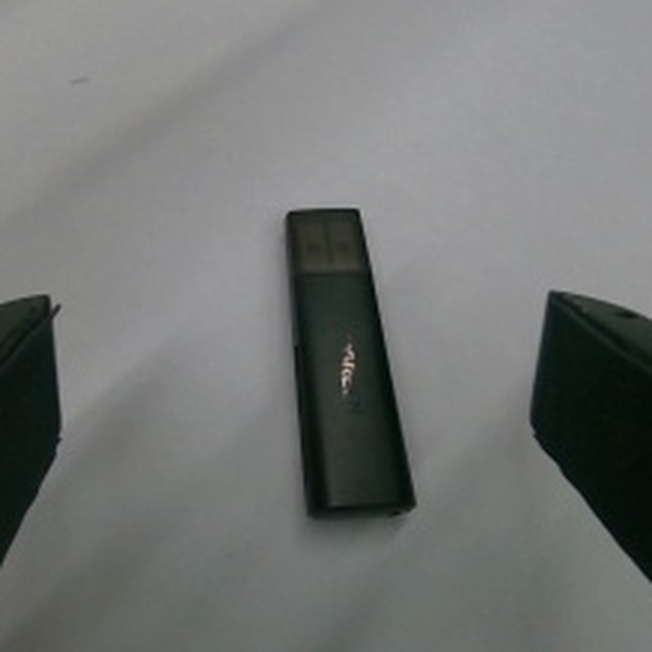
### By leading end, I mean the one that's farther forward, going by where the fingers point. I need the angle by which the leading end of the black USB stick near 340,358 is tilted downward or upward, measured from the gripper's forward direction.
Upward by 45 degrees

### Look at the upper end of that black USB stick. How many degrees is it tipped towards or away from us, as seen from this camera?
Away from us by 22 degrees

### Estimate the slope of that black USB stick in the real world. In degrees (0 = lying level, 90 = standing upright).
1 degree

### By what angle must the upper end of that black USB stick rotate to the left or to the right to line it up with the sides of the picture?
Turn it to the right by 8 degrees

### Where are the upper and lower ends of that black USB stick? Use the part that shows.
320,208 and 361,516

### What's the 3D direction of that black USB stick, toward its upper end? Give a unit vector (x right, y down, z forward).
(-0.11, -0.91, 0.40)

